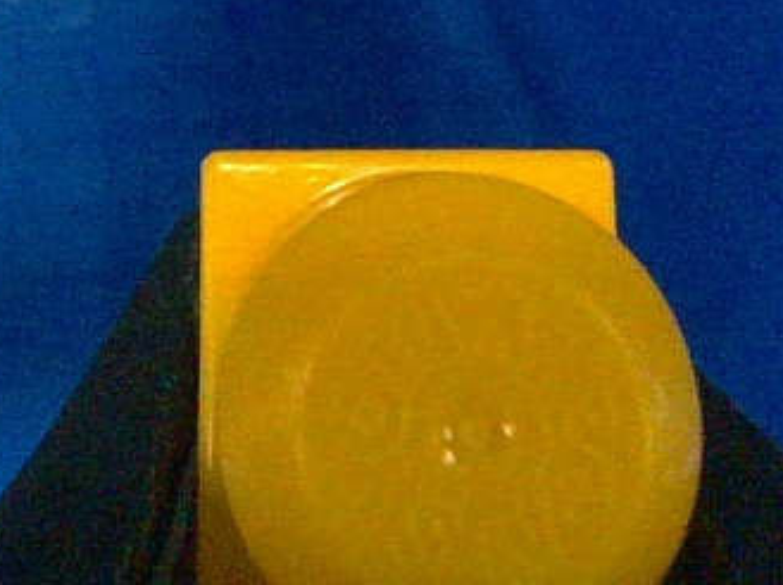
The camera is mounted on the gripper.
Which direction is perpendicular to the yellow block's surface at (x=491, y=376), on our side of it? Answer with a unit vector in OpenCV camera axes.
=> (0.06, -0.16, -0.99)
